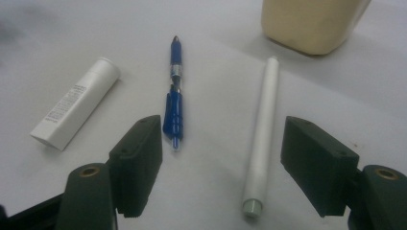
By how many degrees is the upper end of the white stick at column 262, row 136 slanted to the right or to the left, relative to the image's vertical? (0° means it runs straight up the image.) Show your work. Ends: upper column 274, row 57; lower column 250, row 218
Result: 8° right
